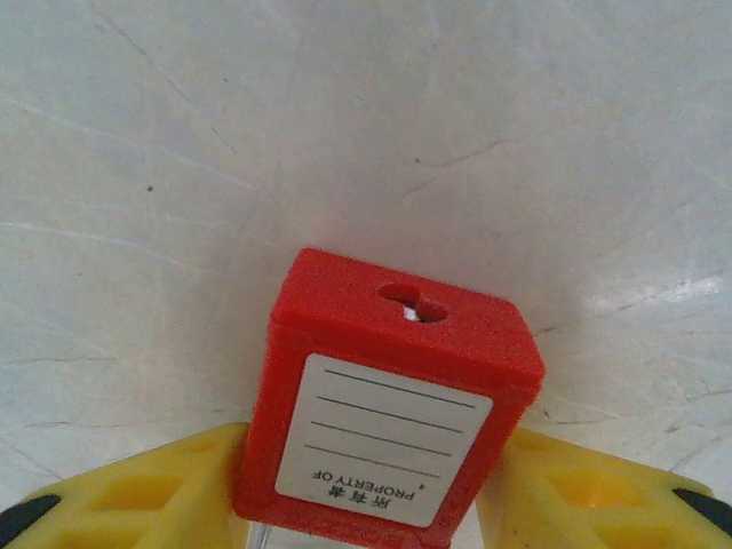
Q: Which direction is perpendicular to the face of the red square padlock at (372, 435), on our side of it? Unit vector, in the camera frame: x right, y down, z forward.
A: (-0.06, 0.42, -0.91)
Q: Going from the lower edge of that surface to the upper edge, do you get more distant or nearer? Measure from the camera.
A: nearer
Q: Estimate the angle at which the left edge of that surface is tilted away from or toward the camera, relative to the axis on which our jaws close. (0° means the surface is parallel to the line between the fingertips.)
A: away by 4 deg
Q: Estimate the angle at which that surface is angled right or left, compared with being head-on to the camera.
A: left by 4 deg
